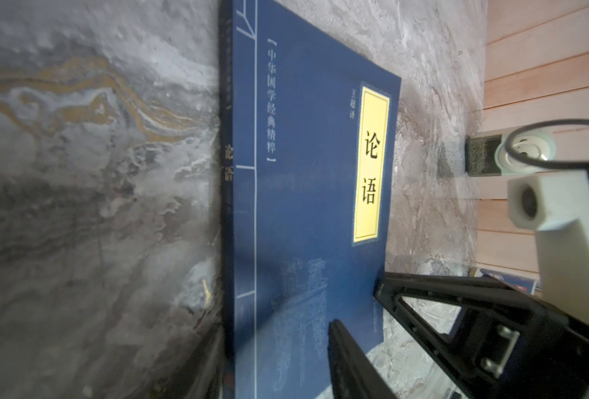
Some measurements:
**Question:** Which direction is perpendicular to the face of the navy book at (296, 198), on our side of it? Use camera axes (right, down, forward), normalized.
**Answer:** x=0.68, y=0.03, z=-0.73

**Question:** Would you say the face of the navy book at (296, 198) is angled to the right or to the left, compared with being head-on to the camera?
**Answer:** To the right.

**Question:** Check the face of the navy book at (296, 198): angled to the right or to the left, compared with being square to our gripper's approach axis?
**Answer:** To the right.

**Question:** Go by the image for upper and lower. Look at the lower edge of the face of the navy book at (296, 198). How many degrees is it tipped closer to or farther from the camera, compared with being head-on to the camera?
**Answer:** 2° farther from the camera.

